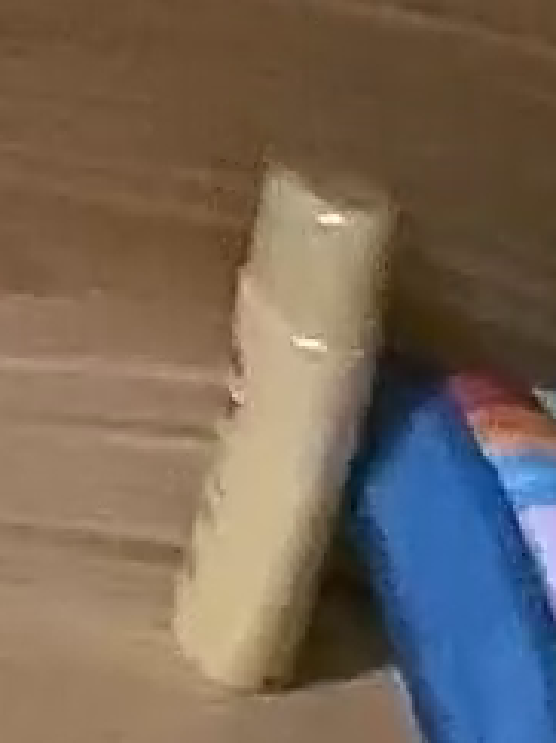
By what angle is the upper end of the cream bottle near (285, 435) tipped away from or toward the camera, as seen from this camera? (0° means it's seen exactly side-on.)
25° toward

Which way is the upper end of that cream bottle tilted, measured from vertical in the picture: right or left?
right

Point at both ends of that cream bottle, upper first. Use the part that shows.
(331, 173) and (227, 696)

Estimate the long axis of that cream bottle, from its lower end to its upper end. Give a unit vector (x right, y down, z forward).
[0.19, -0.90, -0.39]

